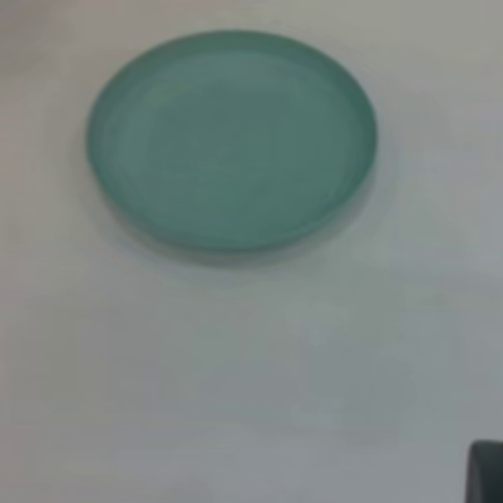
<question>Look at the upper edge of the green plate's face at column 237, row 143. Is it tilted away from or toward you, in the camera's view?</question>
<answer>away</answer>
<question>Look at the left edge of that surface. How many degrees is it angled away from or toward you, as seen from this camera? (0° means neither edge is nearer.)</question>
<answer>2° away</answer>
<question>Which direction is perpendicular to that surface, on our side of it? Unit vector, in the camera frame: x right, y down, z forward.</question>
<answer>(-0.01, -0.56, -0.83)</answer>
